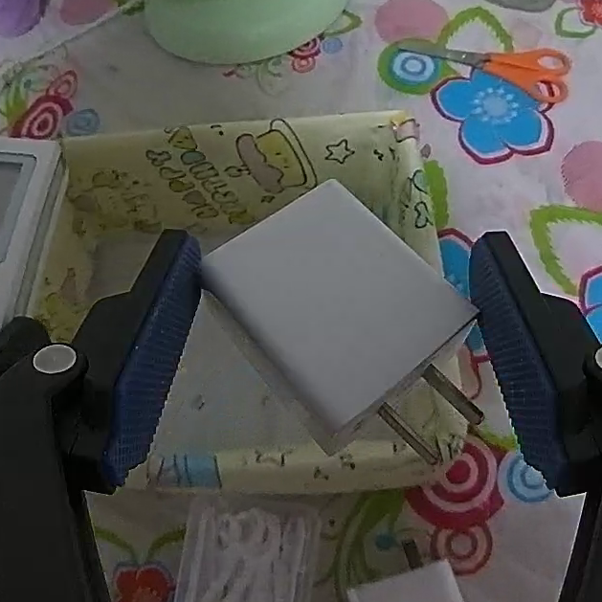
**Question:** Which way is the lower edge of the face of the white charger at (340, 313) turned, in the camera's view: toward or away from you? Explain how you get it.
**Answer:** Normal (right, down, forward): (-0.04, -0.42, -0.91)
Result: toward

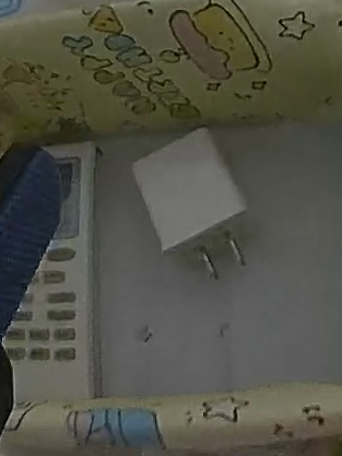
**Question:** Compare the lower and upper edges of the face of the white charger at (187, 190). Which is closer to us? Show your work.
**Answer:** Normal (right, down, forward): (-0.35, -0.33, -0.88)
Result: lower

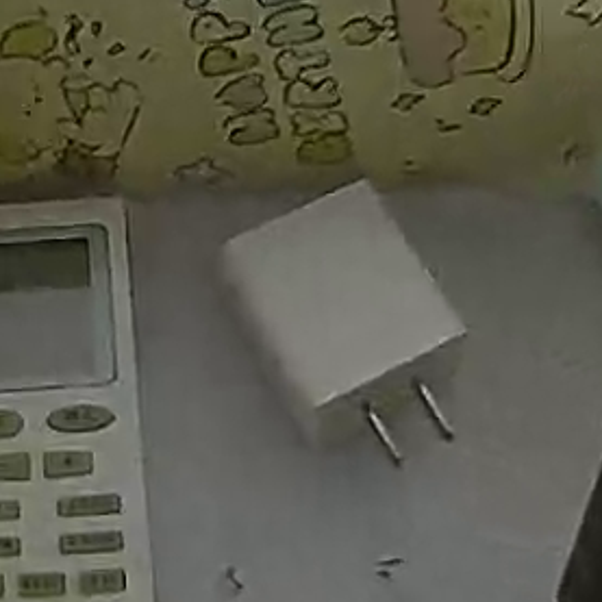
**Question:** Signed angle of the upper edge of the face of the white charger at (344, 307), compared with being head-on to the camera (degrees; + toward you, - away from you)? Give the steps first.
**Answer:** Normal (right, down, forward): (0.03, -0.46, -0.89)
Result: -27

